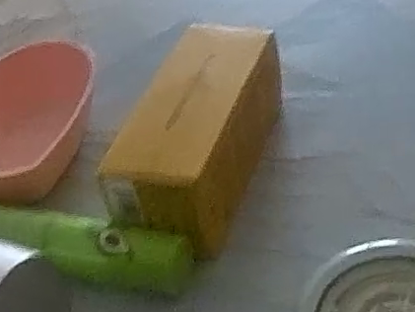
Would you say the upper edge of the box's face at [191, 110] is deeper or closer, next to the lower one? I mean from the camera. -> deeper
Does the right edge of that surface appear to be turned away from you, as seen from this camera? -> no
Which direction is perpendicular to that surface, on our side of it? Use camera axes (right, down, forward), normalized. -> (-0.18, -0.73, -0.66)
